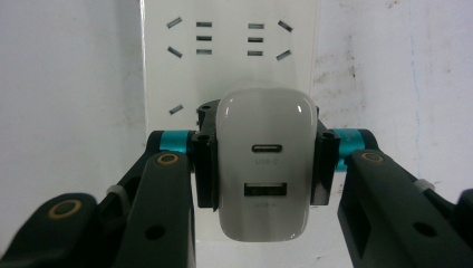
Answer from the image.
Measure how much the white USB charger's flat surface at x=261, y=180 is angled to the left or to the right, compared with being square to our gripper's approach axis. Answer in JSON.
{"direction": "left", "degrees": 3}
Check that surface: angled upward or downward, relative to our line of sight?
down
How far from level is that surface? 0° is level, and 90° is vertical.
5 degrees
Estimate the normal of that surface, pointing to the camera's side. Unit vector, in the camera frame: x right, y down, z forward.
(-0.04, 0.25, -0.97)
